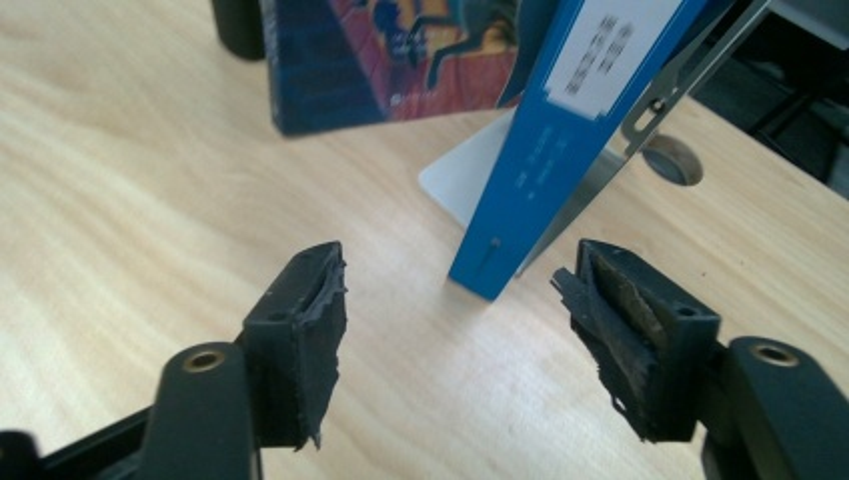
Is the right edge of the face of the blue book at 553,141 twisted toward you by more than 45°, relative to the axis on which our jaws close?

No.

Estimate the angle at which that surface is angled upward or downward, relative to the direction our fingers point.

Down by 36°.

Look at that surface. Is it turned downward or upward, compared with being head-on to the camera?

Down.

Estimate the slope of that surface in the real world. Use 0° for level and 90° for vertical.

89°.

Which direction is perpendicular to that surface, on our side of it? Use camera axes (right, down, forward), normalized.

[-0.41, 0.73, -0.54]

